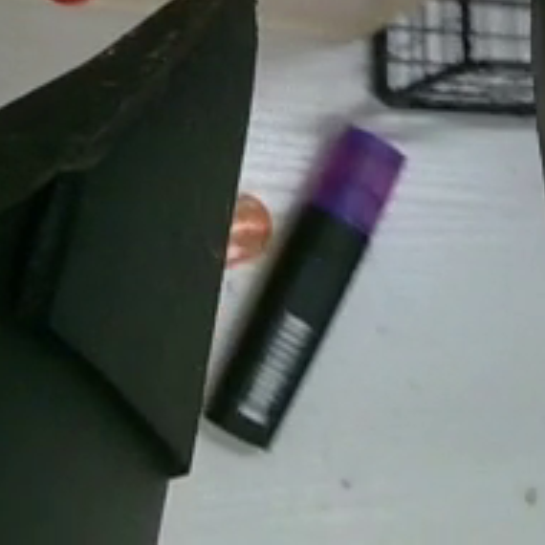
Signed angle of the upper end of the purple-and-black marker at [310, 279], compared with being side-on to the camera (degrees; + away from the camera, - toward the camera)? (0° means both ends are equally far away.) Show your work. Ends: upper [380, 139]; lower [233, 433]
Axis, lower to upper (right, down, forward): (0.46, -0.87, 0.17)
Result: 10
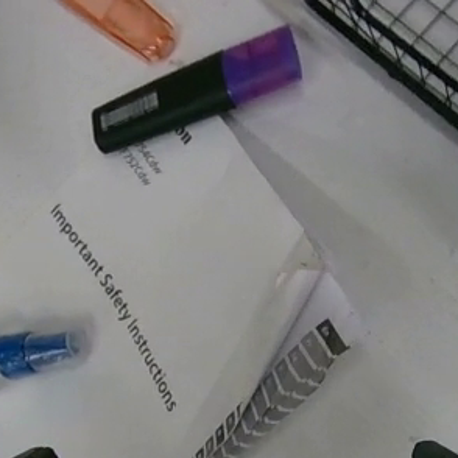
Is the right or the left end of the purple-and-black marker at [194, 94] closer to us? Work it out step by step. Ends: right [297, 52]; left [93, 136]
Axis, left to right (right, down, forward): (0.89, -0.27, -0.36)
Result: right
